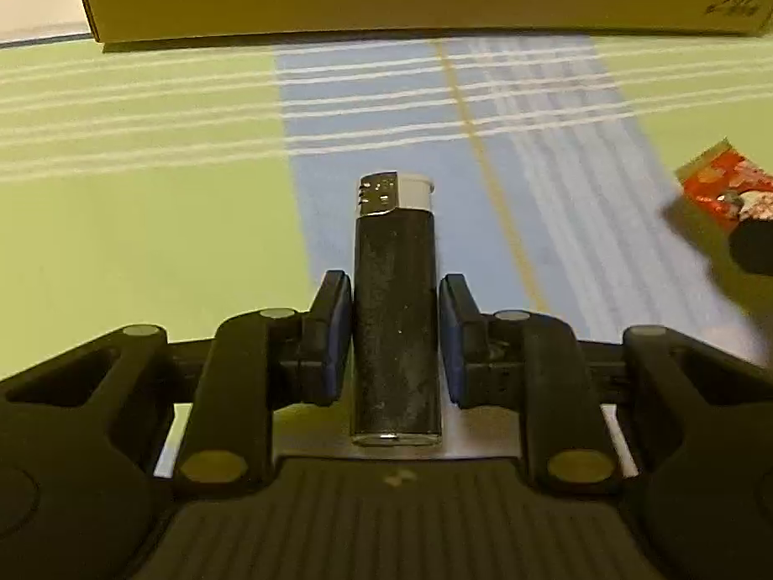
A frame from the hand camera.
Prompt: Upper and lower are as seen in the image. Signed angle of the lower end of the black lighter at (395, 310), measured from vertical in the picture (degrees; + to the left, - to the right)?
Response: -1

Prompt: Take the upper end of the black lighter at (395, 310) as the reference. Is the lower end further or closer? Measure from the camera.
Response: closer

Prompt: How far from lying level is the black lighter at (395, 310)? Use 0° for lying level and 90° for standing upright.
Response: 11 degrees

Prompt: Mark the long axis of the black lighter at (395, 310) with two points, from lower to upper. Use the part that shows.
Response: (399, 446) and (392, 173)

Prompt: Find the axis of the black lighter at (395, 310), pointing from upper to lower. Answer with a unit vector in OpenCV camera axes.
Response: x=0.01, y=0.84, z=-0.54

